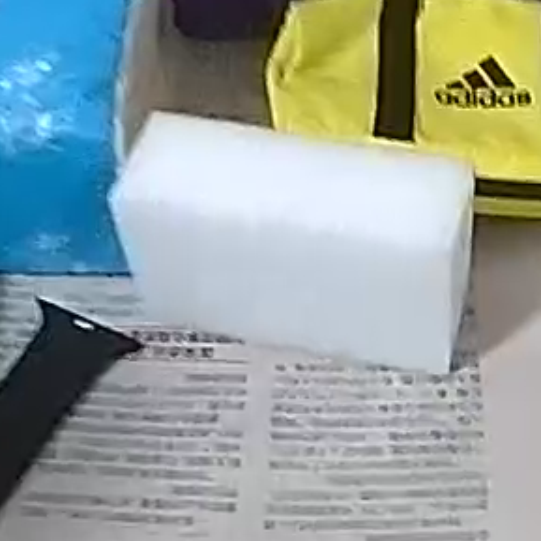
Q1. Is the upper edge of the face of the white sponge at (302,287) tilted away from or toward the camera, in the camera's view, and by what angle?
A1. toward by 51 deg

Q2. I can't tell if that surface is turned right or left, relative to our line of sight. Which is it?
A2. left

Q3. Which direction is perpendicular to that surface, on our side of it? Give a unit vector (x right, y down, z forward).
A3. x=-0.27, y=0.74, z=-0.62

